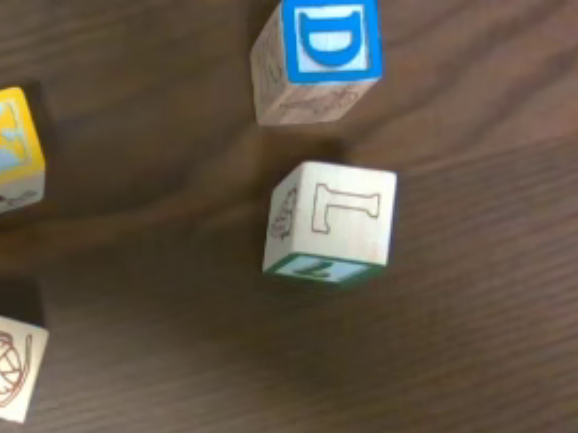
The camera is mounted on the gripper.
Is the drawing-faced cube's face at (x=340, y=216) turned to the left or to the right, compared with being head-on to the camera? Right
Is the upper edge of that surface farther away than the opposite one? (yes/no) Yes
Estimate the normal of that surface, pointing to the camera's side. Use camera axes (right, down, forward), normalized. [0.34, -0.30, -0.89]
